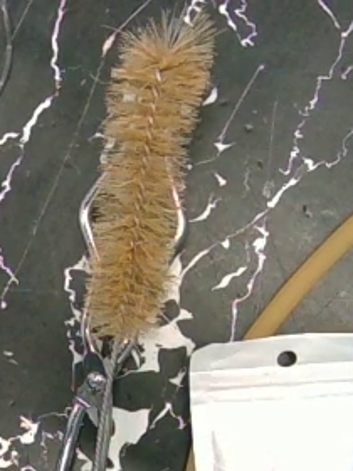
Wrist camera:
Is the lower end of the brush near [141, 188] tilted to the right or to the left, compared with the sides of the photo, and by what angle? left by 8°
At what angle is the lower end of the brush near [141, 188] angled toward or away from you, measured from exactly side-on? 0°
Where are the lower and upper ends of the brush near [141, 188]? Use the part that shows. [119, 344] and [166, 11]
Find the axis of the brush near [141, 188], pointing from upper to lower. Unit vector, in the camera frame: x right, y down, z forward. (-0.13, 0.99, 0.05)
